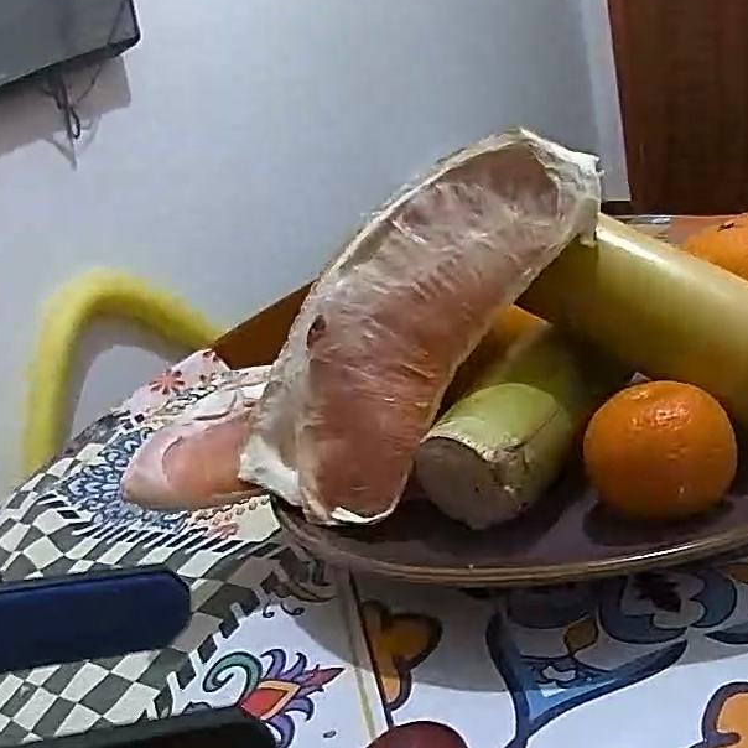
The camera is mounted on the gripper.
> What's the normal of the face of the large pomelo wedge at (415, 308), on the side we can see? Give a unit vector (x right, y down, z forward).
[-0.36, -0.14, -0.92]
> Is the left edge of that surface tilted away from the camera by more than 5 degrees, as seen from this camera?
yes
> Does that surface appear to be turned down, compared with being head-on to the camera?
no
